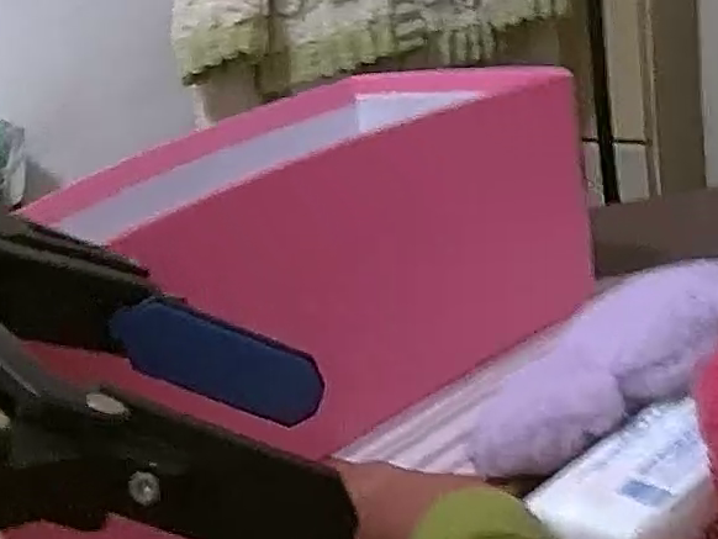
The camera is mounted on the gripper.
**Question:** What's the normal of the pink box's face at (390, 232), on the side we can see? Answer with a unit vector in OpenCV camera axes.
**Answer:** [0.50, 0.13, -0.85]

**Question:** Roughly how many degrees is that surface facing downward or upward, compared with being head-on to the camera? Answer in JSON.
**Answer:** {"direction": "down", "degrees": 7}

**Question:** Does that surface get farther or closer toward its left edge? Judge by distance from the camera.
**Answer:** Closer.

